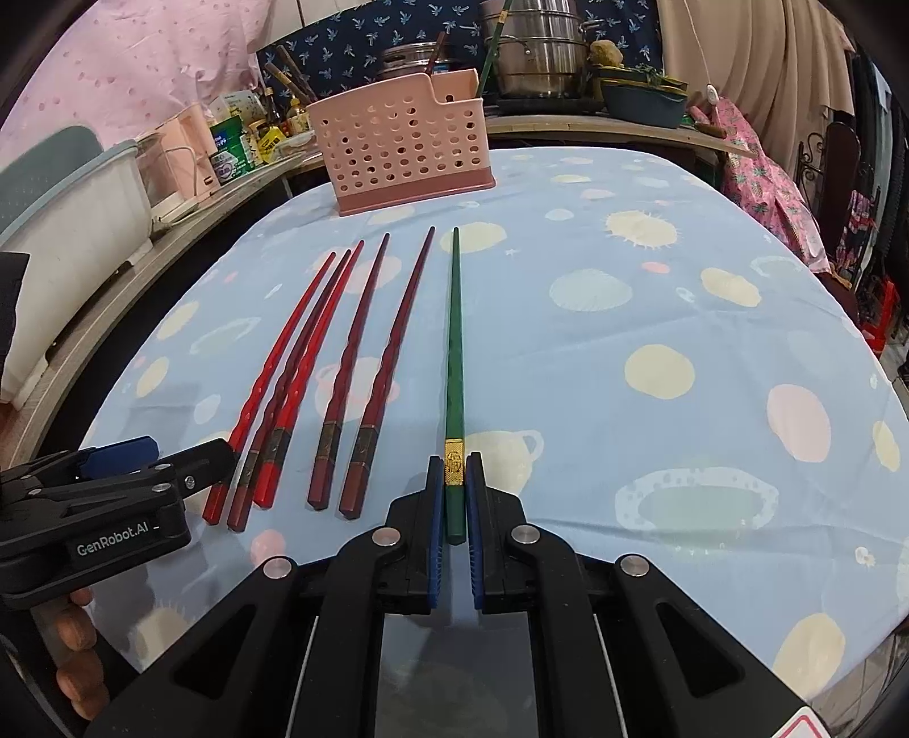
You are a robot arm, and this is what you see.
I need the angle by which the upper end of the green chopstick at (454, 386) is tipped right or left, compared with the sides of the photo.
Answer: 0°.
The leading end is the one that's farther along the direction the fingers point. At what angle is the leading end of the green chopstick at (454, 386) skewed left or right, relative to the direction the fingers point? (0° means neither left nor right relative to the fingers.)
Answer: 0°.
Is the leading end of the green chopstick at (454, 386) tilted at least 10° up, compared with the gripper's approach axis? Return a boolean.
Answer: True
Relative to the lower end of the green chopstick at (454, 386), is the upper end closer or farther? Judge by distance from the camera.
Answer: Farther.
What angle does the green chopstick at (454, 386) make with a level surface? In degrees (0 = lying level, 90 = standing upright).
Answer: 1°.
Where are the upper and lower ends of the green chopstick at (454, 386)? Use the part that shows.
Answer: (455, 227) and (454, 544)
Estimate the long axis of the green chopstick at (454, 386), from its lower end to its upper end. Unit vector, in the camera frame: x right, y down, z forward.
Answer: x=0.00, y=-0.70, z=0.71
